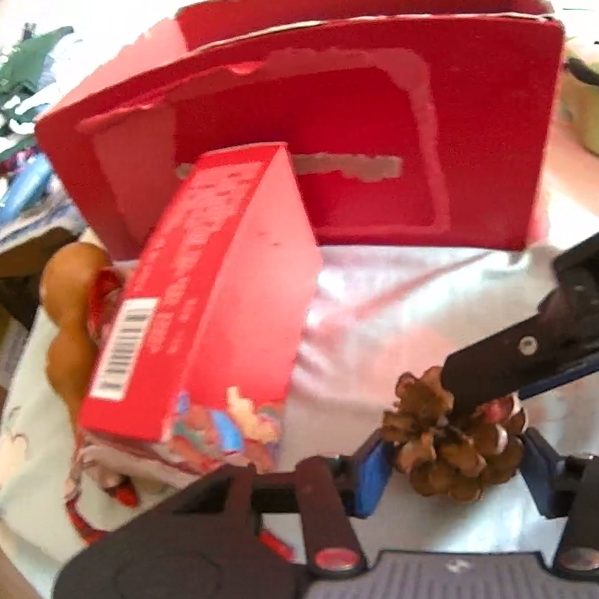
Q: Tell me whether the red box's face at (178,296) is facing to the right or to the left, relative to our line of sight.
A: To the left
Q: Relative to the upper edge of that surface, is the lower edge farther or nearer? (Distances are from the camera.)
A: Nearer
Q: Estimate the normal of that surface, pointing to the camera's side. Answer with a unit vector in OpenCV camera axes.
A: [-0.28, -0.58, -0.76]
